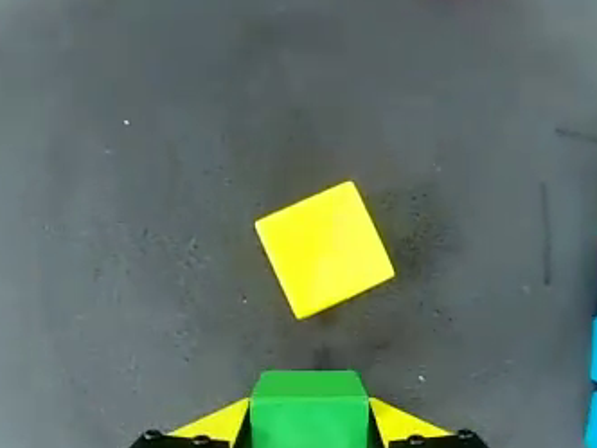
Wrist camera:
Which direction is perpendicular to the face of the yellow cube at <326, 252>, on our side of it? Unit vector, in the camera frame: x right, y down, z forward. (0.00, -0.05, -1.00)
